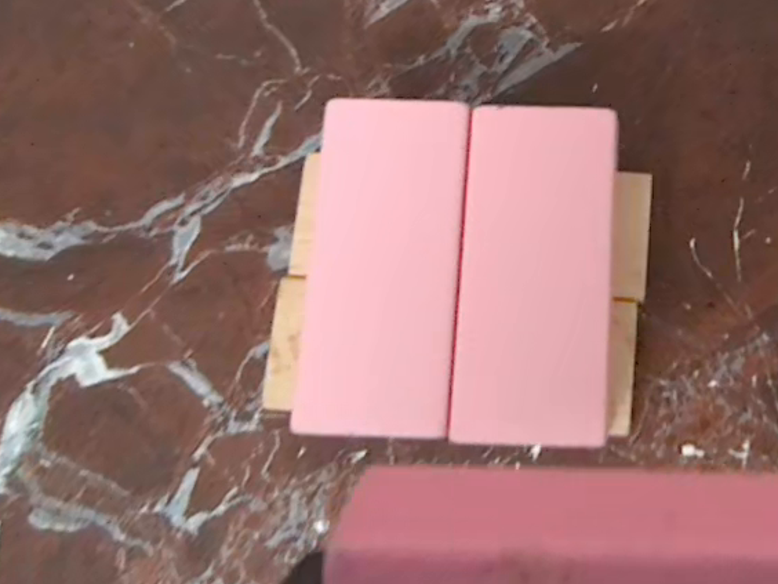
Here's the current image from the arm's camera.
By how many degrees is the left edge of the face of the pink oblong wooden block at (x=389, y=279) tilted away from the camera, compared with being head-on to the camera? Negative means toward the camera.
15

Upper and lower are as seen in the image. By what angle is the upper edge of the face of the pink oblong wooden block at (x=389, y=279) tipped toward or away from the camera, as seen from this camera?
away by 3°

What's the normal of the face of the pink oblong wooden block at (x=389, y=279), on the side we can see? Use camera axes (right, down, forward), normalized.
x=-0.25, y=-0.04, z=-0.97

